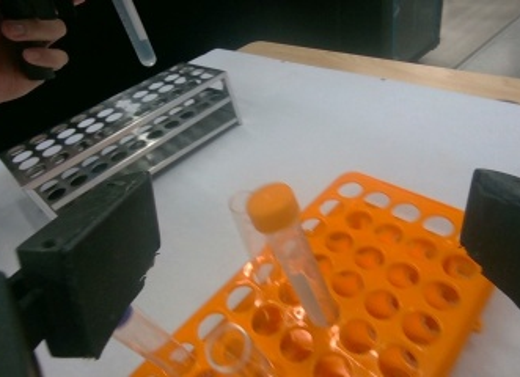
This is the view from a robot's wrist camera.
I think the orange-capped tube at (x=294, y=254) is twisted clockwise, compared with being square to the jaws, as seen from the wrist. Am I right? No
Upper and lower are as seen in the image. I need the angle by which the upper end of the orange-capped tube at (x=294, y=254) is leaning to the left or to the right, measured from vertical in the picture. To the left by 27°
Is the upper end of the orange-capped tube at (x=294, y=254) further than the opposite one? No
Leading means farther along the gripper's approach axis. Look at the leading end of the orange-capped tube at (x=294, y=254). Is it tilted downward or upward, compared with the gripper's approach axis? Downward
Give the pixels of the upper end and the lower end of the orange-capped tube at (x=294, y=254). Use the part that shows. (x=260, y=188) and (x=330, y=326)
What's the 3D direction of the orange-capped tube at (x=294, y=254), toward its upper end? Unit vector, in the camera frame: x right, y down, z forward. [-0.38, -0.75, -0.53]
